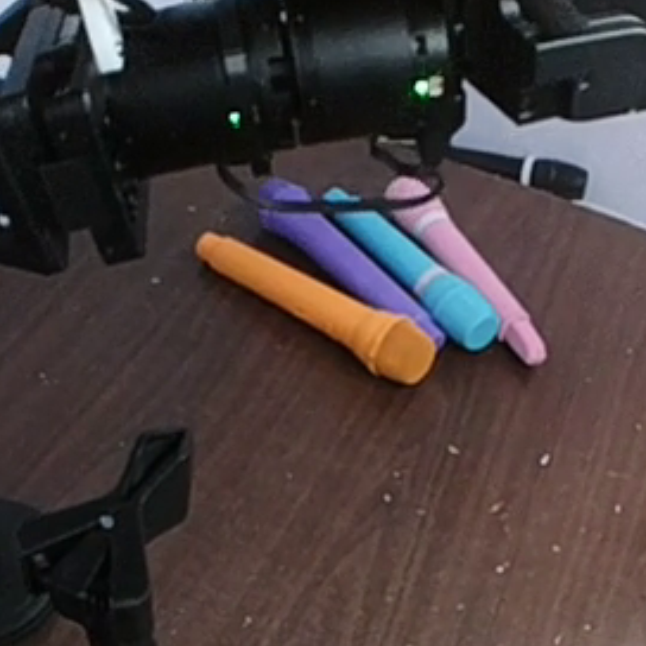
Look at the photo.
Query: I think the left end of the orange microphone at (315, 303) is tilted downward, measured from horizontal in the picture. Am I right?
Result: no
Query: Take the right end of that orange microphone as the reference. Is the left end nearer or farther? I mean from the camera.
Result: farther
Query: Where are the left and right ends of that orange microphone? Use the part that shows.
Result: (199, 240) and (430, 369)
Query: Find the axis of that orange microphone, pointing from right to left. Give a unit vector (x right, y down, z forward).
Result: (-0.74, -0.43, 0.53)
